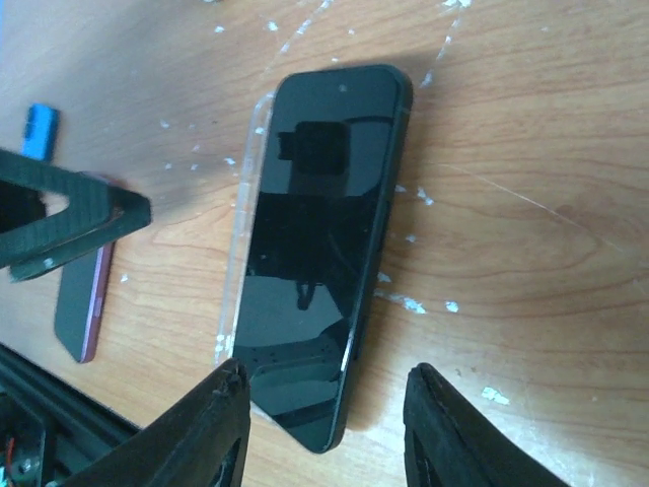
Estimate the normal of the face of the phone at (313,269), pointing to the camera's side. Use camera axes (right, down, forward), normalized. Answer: [-0.70, -0.04, -0.72]
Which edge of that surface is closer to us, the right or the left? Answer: right
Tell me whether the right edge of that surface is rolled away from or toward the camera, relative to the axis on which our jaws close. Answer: toward
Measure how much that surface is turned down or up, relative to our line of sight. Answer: 0°
